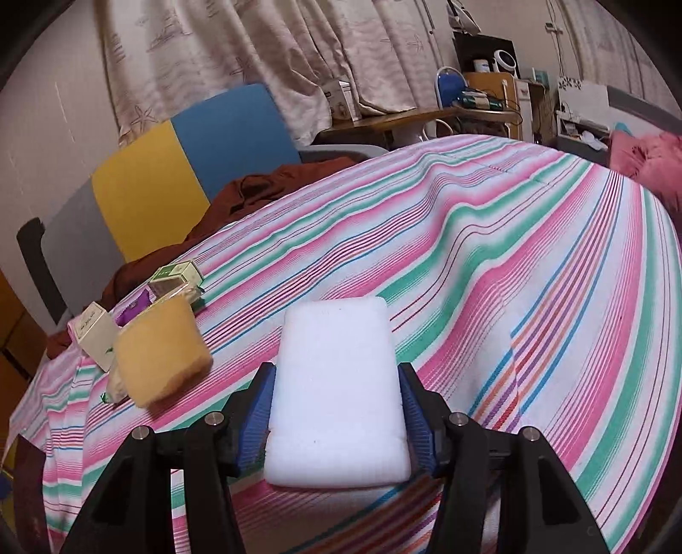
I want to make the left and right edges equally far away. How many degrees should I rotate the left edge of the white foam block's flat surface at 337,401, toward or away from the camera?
turn it 6° toward the camera
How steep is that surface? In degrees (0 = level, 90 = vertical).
11°
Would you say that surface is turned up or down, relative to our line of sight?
up
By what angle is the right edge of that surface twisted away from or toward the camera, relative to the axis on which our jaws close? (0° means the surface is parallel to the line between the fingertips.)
6° toward
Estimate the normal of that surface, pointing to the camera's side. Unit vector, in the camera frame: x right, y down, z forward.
x=-0.09, y=-0.77, z=-0.63
